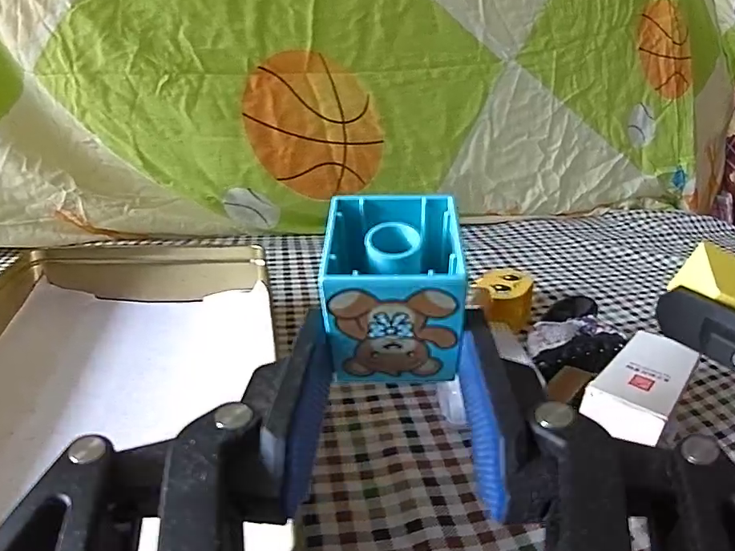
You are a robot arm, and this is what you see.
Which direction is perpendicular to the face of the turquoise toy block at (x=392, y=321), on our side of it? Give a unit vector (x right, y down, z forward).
[-0.05, 0.62, -0.78]
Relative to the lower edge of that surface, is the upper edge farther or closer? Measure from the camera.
Closer.
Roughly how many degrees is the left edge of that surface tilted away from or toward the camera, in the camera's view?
1° away.
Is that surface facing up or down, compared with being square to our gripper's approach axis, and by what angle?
14° down.
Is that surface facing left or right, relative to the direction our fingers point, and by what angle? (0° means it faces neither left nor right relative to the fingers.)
1° left.
